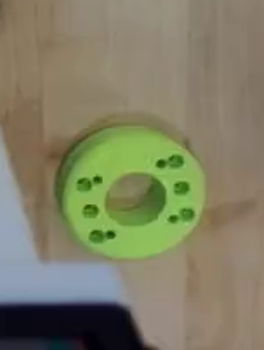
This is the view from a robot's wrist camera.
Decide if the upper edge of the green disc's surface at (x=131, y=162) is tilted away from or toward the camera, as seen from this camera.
toward the camera

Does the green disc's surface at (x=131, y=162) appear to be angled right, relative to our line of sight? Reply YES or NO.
YES

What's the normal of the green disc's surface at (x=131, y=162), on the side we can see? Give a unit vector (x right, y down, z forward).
(0.37, 0.42, -0.83)

